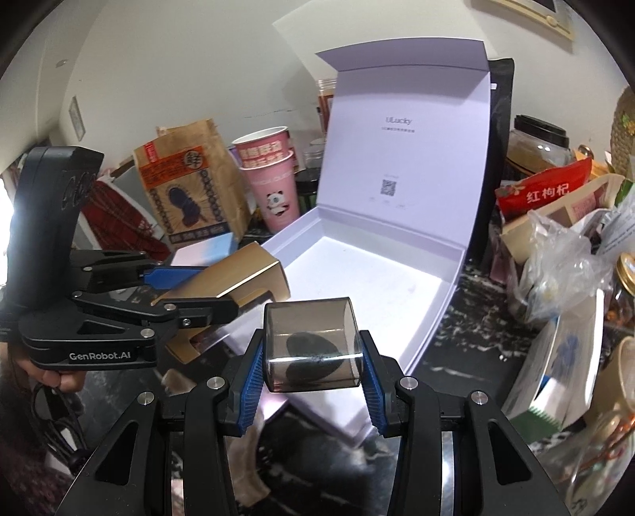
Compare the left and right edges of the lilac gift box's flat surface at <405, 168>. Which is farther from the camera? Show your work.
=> Normal (right, down, forward): [-0.65, 0.15, -0.75]
Result: Left.
